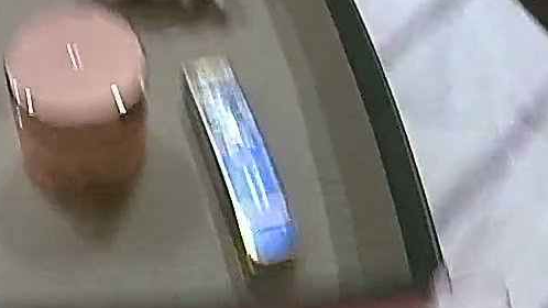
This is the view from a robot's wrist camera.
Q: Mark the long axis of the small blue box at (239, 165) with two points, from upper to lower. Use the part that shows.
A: (198, 59) and (274, 272)
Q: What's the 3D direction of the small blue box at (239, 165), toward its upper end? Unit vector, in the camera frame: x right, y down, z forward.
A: [-0.34, -0.80, 0.49]
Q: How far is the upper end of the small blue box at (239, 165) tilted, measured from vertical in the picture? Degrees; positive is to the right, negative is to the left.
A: -20
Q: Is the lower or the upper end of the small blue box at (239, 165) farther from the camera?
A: The upper end
